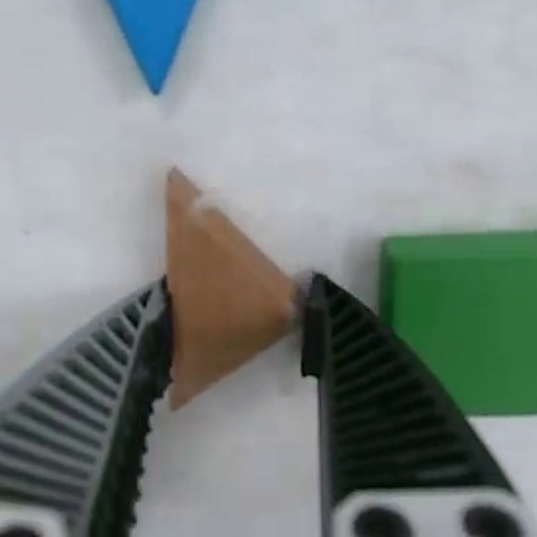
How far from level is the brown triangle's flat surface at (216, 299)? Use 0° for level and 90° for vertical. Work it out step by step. Normal (right, down, forward): x=0.01, y=0.32, z=-0.95
Up: x=0.05, y=0.52, z=-0.85
Result: 13 deg
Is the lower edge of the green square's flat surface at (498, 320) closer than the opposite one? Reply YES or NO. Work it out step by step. Normal (right, down, forward): x=0.02, y=0.52, z=-0.85
Result: NO
